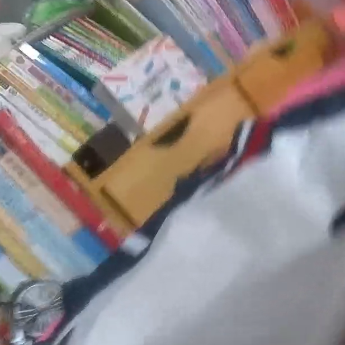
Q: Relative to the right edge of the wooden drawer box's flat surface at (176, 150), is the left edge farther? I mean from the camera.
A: Nope
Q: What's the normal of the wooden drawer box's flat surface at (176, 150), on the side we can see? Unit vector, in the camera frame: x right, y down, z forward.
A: [0.37, -0.20, -0.91]
